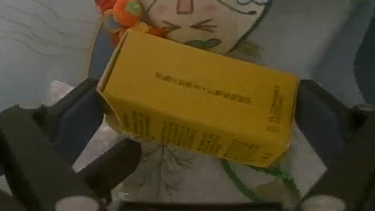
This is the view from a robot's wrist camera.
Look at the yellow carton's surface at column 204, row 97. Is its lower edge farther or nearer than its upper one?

nearer

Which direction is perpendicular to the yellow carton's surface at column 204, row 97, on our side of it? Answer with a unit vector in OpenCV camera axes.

(0.07, -0.37, -0.93)

